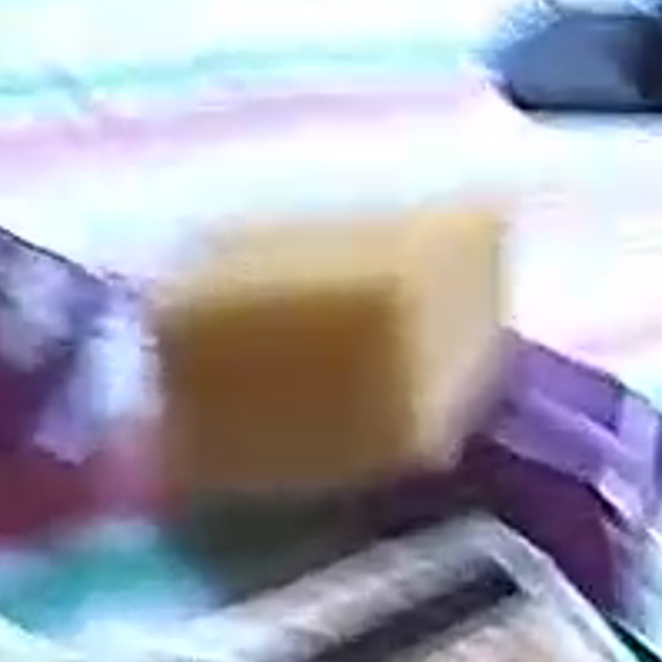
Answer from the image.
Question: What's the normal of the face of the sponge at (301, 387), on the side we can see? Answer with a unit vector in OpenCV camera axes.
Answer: (-0.28, 0.15, -0.95)

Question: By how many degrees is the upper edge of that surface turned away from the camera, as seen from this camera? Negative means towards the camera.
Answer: -10

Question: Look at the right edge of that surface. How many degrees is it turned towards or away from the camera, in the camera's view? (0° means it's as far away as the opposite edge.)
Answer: 17 deg towards the camera.

